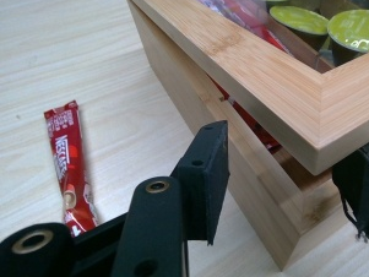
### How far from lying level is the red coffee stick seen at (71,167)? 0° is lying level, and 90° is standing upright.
2°

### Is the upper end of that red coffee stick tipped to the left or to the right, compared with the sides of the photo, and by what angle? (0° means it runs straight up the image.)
to the left by 11°

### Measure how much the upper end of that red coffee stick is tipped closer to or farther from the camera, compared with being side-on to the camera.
farther from the camera by 43°

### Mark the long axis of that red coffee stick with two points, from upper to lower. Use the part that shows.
(58,101) and (83,233)

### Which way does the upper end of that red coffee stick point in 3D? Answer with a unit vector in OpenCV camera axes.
x=-0.36, y=-0.68, z=0.64

